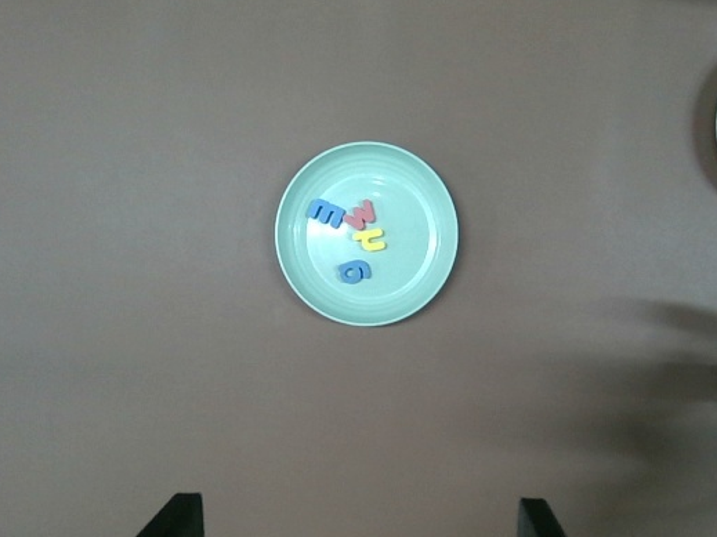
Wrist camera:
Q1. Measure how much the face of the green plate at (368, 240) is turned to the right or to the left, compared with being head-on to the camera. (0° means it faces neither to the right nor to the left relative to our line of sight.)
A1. 4 degrees to the left

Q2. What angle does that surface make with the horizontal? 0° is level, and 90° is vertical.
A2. 0 degrees

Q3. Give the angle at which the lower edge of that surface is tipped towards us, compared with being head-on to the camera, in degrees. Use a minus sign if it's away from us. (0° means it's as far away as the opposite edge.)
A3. 4

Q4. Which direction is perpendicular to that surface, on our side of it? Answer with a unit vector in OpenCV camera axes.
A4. [-0.08, -0.01, -1.00]

